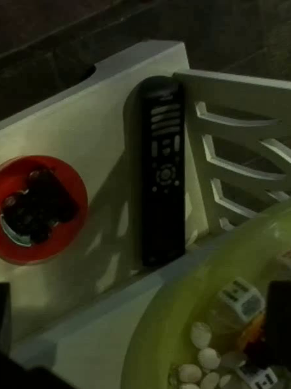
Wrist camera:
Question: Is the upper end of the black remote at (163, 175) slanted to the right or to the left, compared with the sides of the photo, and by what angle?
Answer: 1° left

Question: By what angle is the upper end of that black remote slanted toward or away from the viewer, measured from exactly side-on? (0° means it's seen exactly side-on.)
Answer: 25° toward

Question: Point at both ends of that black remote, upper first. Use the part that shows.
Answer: (162, 75) and (164, 269)

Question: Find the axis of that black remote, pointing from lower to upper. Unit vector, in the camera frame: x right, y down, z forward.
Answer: [-0.04, -0.90, -0.44]

